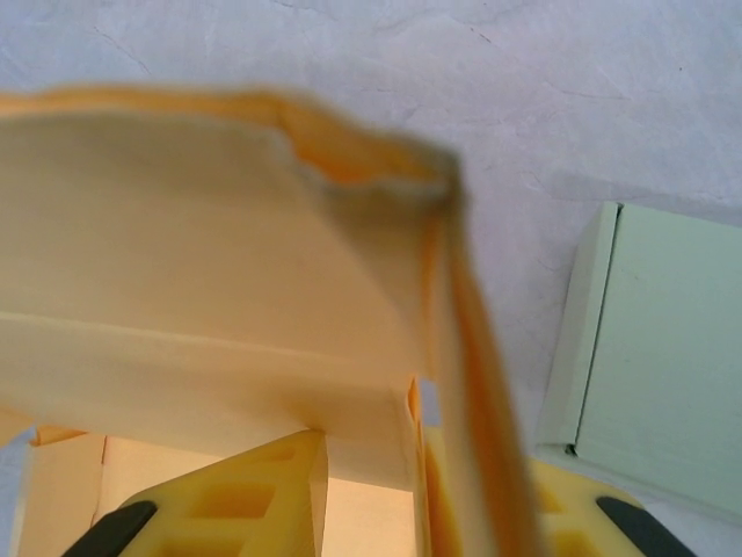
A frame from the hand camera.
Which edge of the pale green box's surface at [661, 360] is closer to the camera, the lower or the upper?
Lower.
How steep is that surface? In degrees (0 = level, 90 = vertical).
2°.
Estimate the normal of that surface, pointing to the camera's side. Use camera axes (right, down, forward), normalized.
x=-0.14, y=-0.35, z=-0.93
